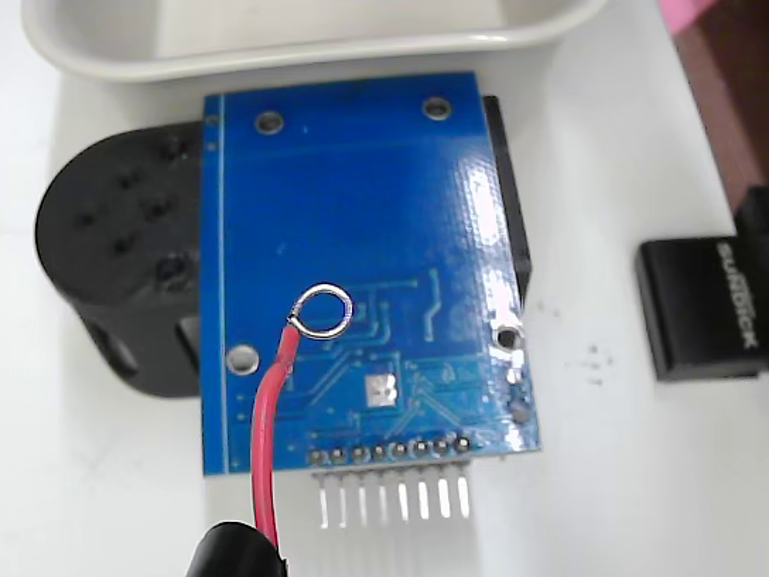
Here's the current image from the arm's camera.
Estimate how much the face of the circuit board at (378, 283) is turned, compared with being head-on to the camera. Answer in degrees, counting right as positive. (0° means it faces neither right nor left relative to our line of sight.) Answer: -3
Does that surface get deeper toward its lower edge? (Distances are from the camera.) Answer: Nope
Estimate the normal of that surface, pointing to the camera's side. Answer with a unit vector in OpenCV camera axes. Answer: (-0.04, -0.48, -0.87)
